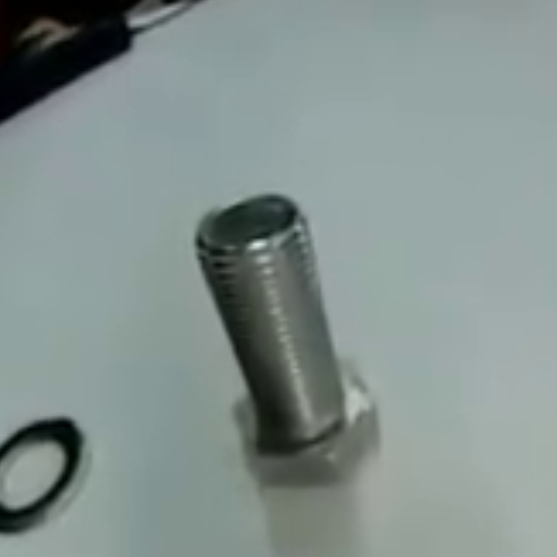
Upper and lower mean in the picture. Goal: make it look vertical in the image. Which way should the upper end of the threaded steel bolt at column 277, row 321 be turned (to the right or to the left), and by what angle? Turn it to the right by 16 deg.
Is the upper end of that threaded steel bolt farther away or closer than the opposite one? Closer.
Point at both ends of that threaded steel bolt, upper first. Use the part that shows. column 242, row 199 and column 314, row 445
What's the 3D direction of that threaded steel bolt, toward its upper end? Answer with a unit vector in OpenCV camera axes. x=-0.22, y=-0.78, z=-0.59
